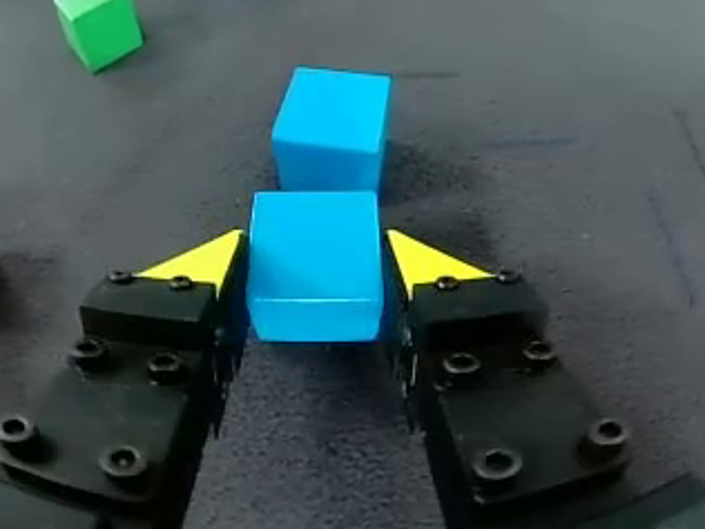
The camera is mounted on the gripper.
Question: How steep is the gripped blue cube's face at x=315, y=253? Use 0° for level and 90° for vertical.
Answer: 2°.

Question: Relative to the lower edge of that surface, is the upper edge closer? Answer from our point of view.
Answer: No.

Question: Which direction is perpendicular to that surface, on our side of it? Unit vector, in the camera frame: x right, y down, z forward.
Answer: (0.02, -0.47, -0.88)

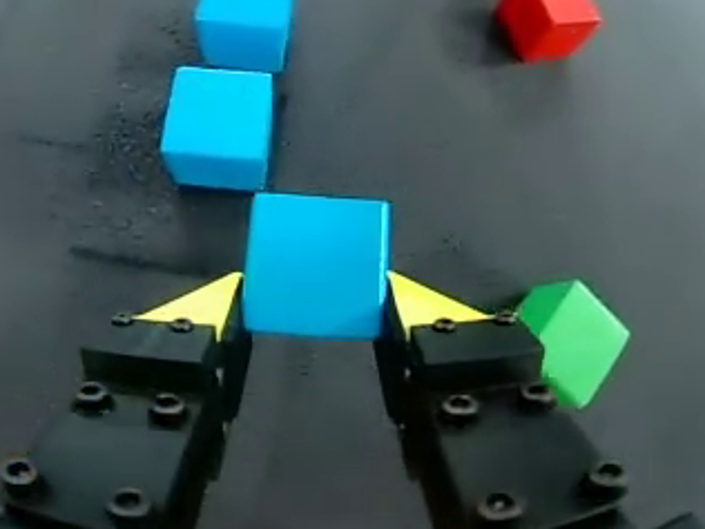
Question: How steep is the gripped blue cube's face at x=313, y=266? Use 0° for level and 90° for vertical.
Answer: 5°.

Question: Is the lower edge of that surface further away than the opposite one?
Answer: No.

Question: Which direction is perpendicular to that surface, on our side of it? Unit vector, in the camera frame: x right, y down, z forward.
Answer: (0.07, -0.17, -0.98)

